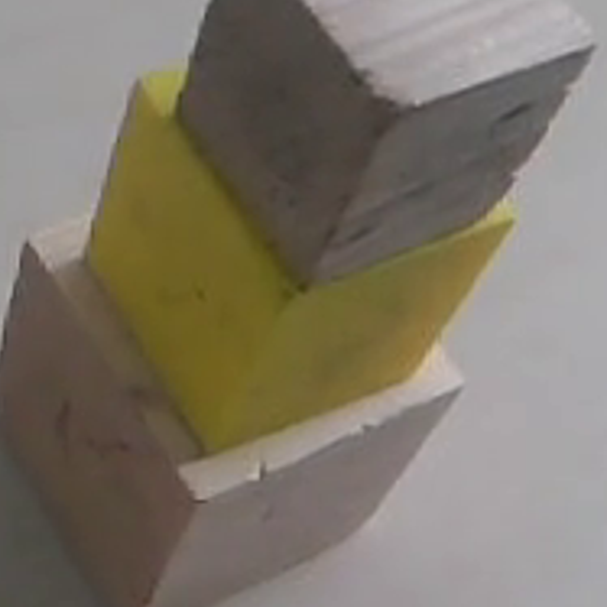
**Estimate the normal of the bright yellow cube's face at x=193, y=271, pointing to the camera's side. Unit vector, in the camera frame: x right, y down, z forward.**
(-0.80, 0.28, -0.53)

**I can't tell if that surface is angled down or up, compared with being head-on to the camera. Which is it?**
down

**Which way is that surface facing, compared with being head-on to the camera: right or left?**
left

